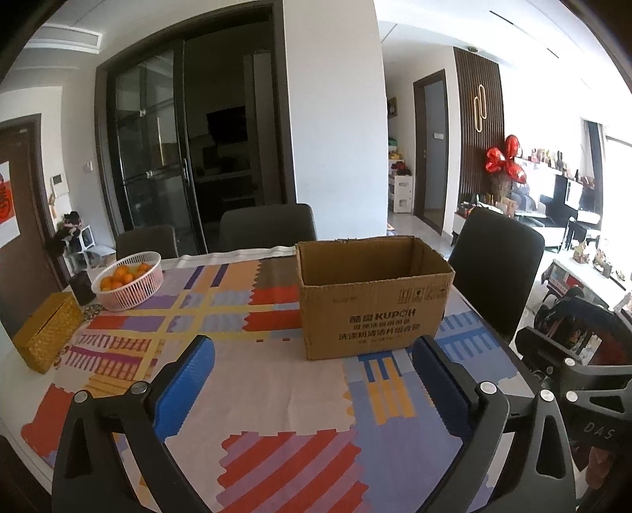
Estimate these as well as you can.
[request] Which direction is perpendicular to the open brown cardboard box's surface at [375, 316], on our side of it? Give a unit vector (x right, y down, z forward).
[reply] x=0.07, y=0.46, z=-0.89
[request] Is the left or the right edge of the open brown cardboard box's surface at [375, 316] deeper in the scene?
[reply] the right edge
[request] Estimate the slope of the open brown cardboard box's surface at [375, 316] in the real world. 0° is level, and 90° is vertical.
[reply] 89°
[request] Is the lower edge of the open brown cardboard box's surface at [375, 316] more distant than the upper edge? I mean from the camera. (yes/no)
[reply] yes
